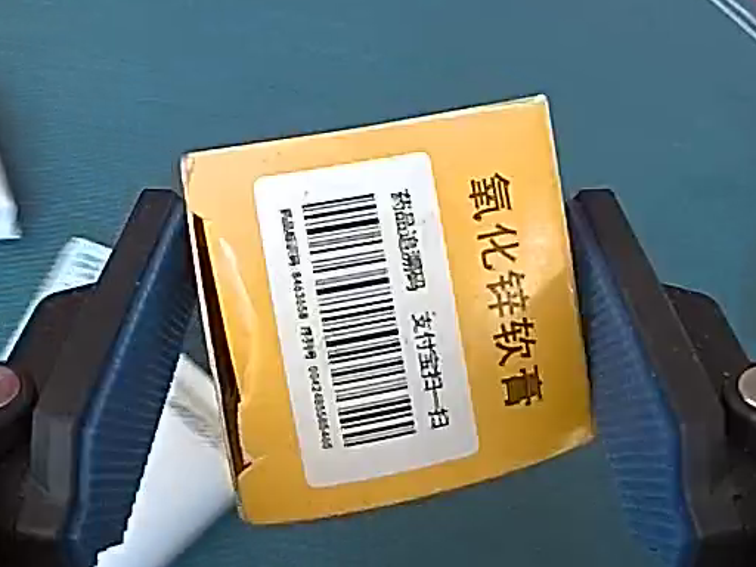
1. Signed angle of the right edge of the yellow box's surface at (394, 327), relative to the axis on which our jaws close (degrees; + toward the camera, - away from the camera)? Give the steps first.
Normal (right, down, forward): x=0.09, y=-0.01, z=-1.00
Line between the fingertips: x=1.00, y=0.00, z=0.03
Result: -3
